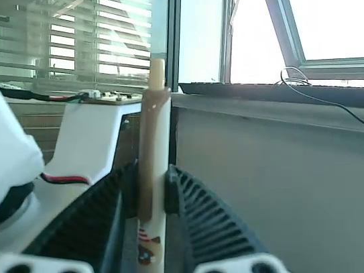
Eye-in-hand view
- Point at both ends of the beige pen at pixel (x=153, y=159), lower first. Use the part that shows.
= (x=148, y=272) and (x=157, y=59)
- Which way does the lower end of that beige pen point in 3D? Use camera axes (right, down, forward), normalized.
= (-0.04, 0.99, 0.09)
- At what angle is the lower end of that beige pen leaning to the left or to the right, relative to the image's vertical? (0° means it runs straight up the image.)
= 2 degrees left.
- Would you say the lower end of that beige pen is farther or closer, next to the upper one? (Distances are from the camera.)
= Farther.
